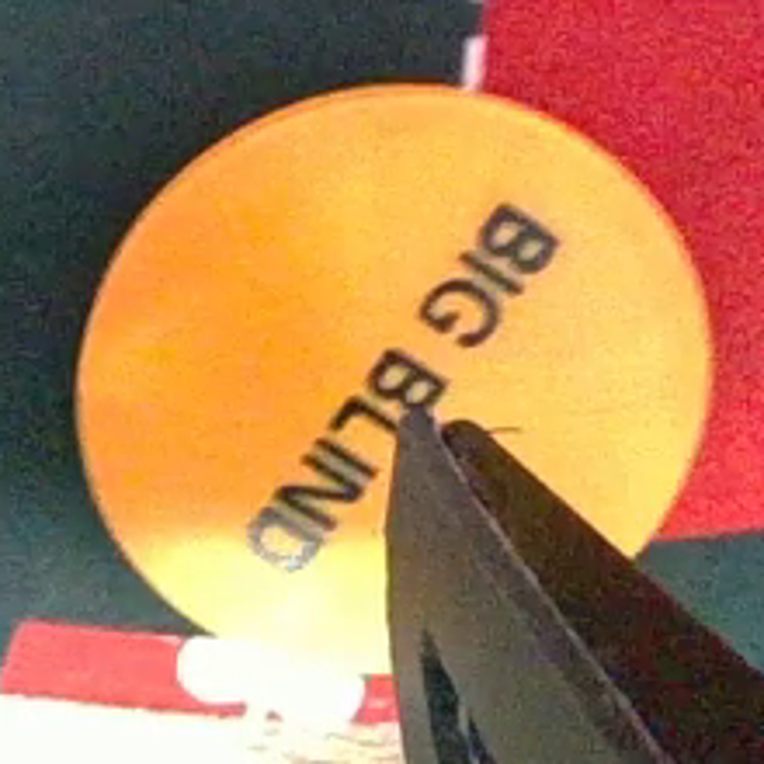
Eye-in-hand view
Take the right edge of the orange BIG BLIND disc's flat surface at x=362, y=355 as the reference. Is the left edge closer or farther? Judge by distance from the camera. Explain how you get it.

Normal (right, down, forward): x=0.18, y=0.43, z=-0.88
Result: closer

